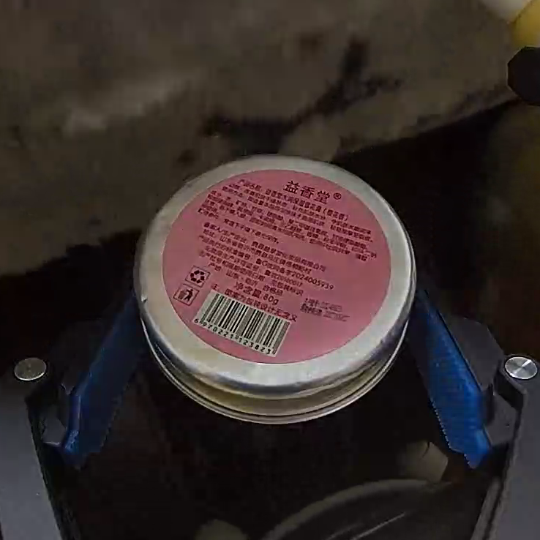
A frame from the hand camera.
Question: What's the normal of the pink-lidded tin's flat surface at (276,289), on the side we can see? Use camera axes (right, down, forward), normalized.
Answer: [0.01, -0.49, -0.87]

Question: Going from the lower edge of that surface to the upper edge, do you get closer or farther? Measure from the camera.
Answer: farther

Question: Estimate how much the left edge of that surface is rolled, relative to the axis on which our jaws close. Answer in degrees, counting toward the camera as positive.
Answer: 0

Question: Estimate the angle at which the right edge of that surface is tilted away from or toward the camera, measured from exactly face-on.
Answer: away by 1°

